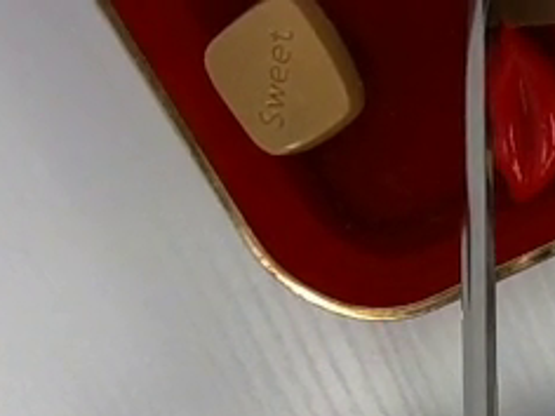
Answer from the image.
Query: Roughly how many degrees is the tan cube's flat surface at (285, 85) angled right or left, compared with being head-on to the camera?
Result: 16° left
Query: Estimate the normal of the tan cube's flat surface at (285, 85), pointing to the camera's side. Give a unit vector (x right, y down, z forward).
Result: (-0.28, 0.23, -0.93)
